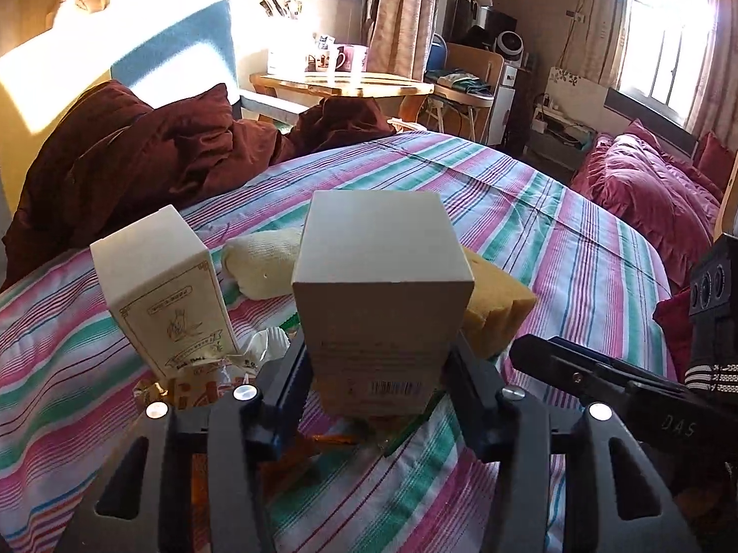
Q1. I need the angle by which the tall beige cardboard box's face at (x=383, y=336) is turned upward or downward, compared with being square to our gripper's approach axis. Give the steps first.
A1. Normal (right, down, forward): [0.00, 0.66, -0.75]
Fingers: [0.02, -0.34, 0.94]
Result: 21 degrees down.

